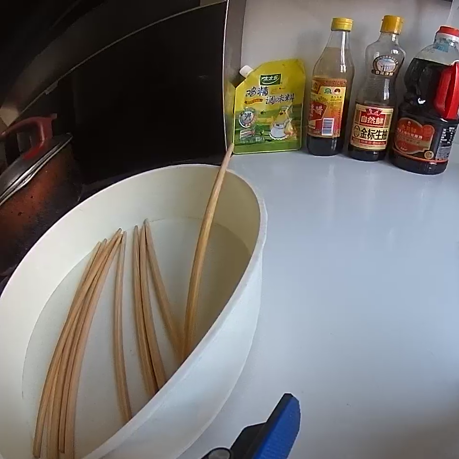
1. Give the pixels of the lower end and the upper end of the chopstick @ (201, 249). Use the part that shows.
(187, 358) and (232, 143)
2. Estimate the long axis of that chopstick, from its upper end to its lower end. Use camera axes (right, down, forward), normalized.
x=-0.12, y=0.78, z=-0.62
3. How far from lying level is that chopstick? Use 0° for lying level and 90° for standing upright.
17 deg
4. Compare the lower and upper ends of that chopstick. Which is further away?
Upper
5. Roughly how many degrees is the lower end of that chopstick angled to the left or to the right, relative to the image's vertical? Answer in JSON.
{"direction": "left", "degrees": 12}
